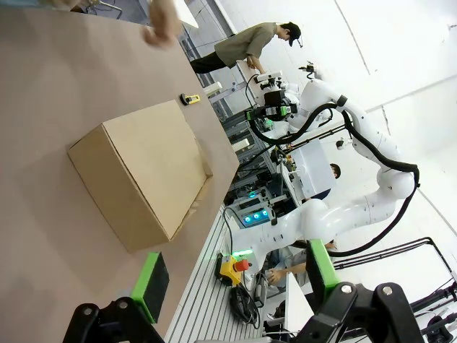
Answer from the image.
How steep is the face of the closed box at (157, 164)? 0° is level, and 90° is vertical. 0°.
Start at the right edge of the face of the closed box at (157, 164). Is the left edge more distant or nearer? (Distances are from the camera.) Nearer.
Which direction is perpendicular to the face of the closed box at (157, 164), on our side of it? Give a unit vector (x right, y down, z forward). (0.88, -0.34, -0.32)
